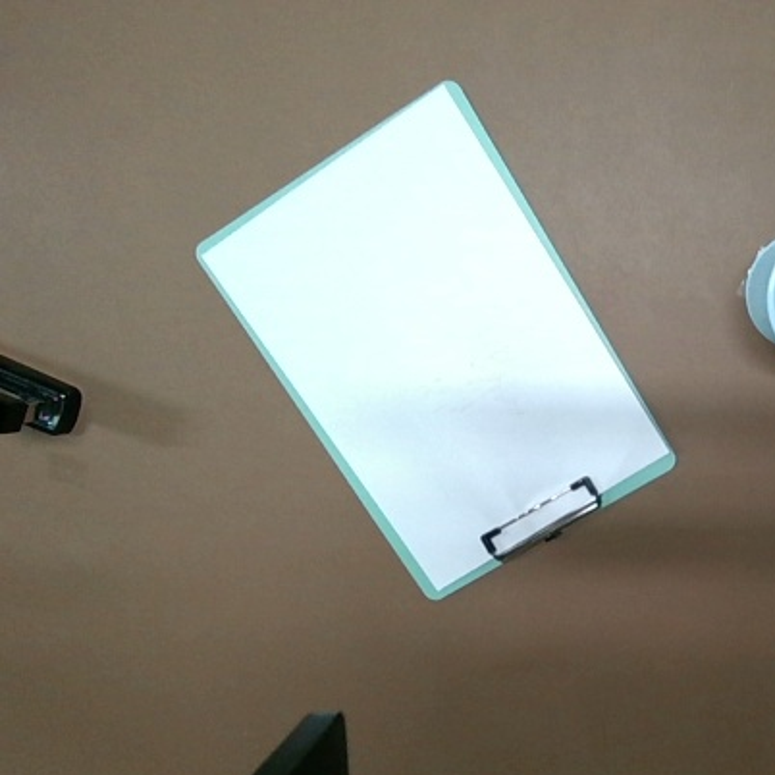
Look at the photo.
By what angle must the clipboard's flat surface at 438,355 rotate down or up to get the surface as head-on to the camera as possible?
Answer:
Turn it 5 deg up
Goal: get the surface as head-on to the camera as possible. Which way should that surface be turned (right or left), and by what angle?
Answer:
Turn it 15 deg right
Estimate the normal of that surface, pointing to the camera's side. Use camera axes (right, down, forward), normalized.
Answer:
(-0.31, 0.12, -0.94)
